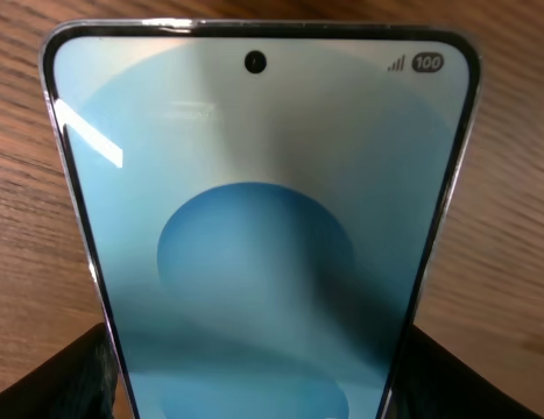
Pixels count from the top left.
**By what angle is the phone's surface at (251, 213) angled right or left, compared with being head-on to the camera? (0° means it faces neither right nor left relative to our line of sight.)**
Left by 3 deg

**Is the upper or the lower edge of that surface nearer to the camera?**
Upper

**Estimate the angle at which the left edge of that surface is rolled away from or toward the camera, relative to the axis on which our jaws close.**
Away by 1 deg

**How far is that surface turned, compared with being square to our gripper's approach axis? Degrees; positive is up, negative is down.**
2

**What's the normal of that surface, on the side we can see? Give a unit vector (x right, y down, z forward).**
(0.01, 0.40, -0.92)

